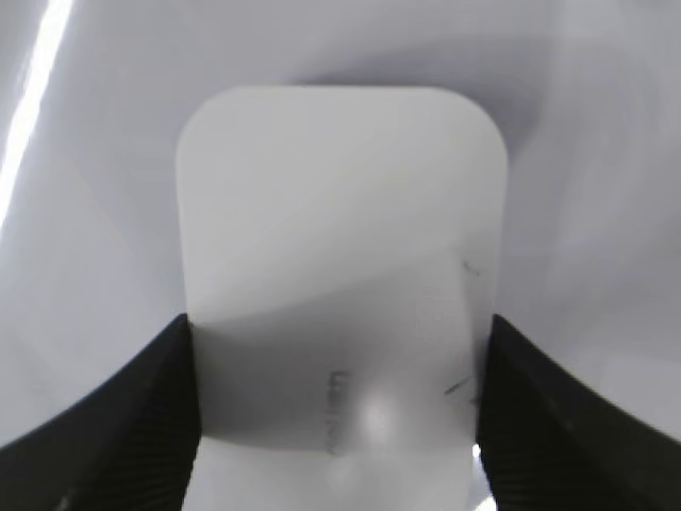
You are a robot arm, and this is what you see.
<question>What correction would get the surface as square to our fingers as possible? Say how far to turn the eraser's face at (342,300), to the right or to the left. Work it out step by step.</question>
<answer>Normal (right, down, forward): [-0.03, 0.30, -0.95]
Fingers: [-0.02, -0.45, 0.89]
Result: turn it 3° to the right</answer>
